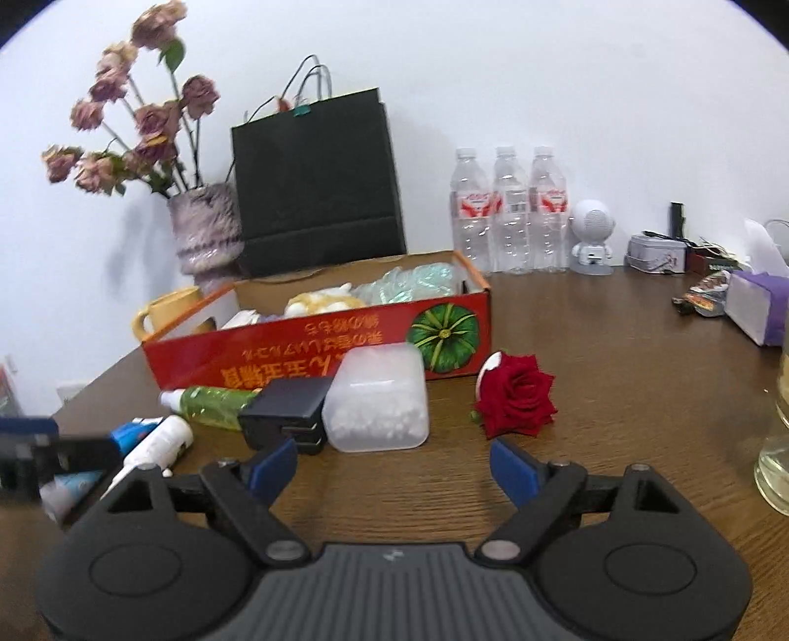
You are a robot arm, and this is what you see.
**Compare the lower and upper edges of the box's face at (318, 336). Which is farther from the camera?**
Lower.

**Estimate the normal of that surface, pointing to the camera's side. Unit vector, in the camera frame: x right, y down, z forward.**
[-0.02, 0.38, -0.92]

